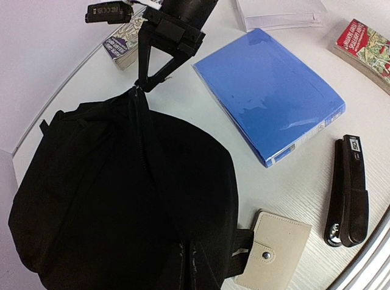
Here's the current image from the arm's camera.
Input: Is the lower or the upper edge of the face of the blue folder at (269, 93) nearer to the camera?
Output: The lower edge
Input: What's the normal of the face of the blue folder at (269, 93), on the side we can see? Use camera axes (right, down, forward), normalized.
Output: (-0.30, -0.35, -0.89)
